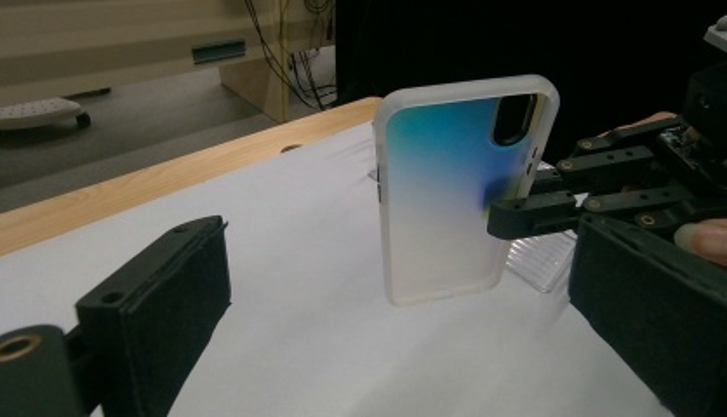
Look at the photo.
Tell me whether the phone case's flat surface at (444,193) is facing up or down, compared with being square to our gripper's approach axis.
down
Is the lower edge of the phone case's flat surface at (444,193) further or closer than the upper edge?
further
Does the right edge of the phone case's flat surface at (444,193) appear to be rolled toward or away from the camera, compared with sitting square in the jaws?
away from the camera
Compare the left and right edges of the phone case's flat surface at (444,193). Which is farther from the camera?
the right edge
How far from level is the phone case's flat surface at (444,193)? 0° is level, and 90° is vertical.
89°
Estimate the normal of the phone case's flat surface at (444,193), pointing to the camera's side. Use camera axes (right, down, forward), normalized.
[0.19, 0.66, -0.73]
